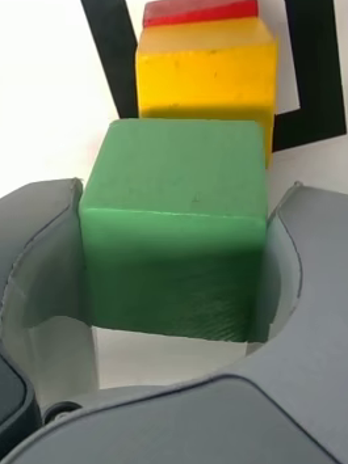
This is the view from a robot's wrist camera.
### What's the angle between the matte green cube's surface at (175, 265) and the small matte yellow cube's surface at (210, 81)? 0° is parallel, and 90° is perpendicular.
5°

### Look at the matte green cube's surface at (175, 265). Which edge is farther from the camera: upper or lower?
the lower edge

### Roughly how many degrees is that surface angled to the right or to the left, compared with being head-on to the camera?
7° to the left

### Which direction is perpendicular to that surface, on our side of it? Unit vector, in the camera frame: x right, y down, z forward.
x=-0.10, y=0.50, z=-0.86

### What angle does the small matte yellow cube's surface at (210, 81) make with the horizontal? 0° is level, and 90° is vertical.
8°

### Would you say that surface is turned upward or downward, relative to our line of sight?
downward

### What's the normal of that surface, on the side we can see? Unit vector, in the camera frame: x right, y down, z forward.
x=-0.05, y=0.43, z=-0.90

